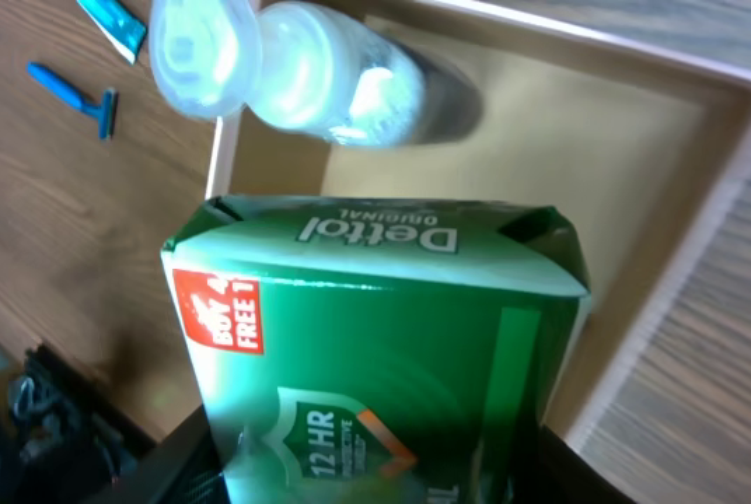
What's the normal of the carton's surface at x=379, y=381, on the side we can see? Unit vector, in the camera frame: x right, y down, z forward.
[-0.09, 0.49, -0.87]
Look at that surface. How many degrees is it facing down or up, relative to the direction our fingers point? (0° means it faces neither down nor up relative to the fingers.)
down by 5 degrees
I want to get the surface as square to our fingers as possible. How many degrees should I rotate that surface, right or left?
turn it right by 6 degrees
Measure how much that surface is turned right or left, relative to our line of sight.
left by 7 degrees
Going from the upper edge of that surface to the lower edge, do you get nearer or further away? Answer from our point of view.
further away
